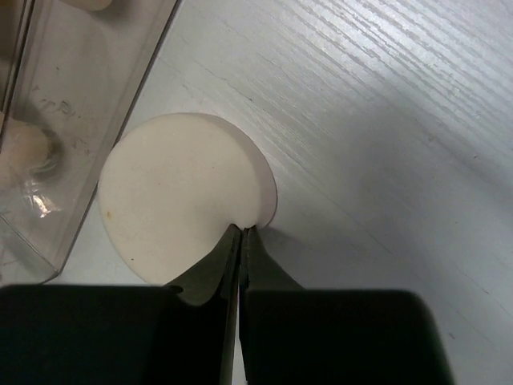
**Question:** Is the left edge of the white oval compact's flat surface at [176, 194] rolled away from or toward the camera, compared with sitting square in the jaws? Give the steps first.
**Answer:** Normal (right, down, forward): (-0.29, 0.20, -0.94)
Line between the fingertips: (1.00, 0.01, 0.00)
Result: Away from the camera.

